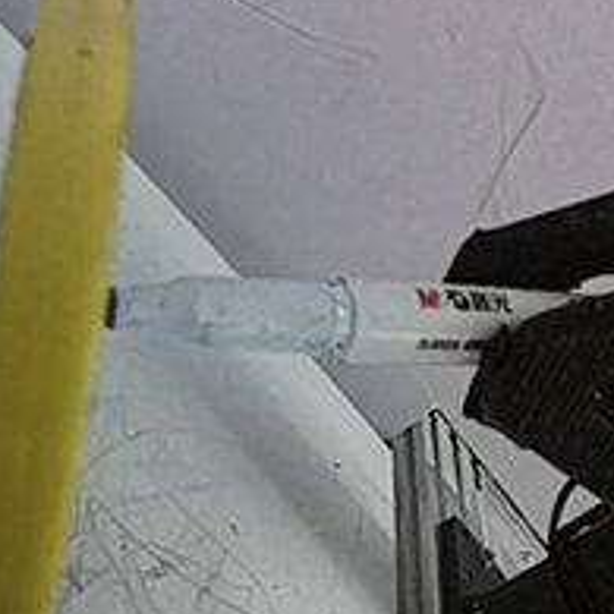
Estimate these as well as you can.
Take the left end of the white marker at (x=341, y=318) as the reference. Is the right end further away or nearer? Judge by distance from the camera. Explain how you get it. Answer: Ends: right (x=573, y=327); left (x=109, y=310)
Axis, left to right (right, down, forward): [0.92, 0.04, 0.40]
Result: Further away
